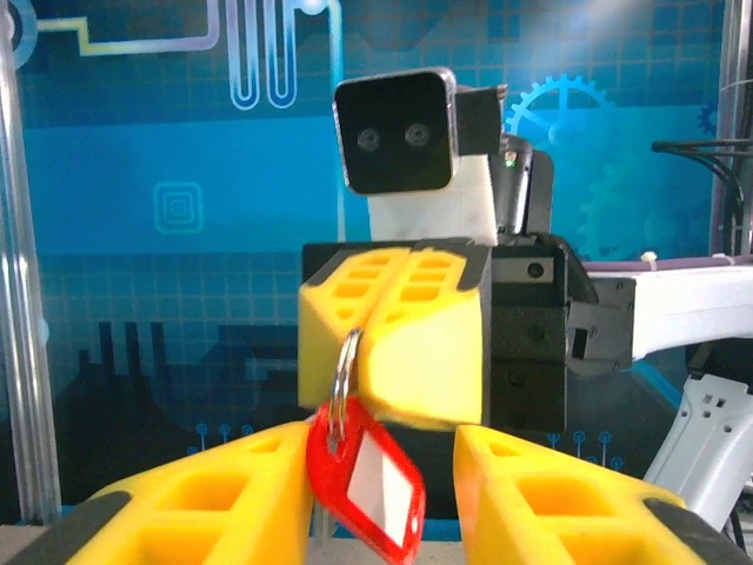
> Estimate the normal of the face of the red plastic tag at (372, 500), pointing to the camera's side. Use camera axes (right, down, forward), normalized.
[0.78, -0.13, -0.61]
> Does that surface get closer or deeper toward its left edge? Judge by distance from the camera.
closer
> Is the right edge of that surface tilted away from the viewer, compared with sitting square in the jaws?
yes
